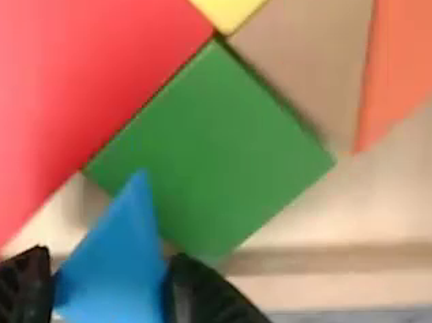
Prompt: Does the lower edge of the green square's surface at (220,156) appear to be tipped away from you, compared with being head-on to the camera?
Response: yep

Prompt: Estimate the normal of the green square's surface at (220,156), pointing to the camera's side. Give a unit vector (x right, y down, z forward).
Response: [0.12, 0.44, -0.89]

